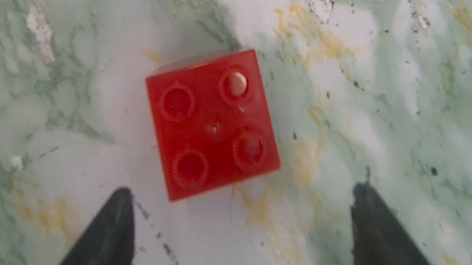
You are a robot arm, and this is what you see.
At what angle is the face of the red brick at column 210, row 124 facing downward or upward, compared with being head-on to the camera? 13° down
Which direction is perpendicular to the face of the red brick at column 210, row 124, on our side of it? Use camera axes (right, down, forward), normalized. (0.13, 0.23, -0.96)
